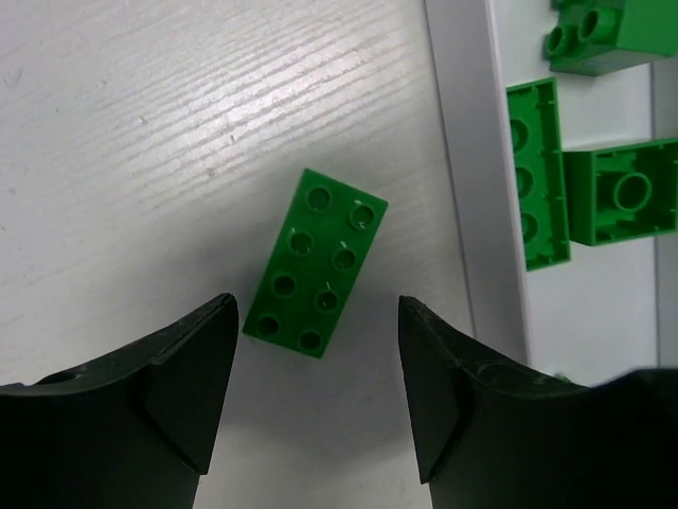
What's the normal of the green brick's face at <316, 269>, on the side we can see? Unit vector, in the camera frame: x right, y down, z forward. x=0.11, y=0.23, z=-0.97
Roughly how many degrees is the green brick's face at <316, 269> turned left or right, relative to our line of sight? 3 deg right
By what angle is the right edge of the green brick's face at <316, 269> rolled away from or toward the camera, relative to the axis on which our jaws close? 6 deg away from the camera
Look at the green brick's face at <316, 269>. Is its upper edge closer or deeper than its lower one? closer
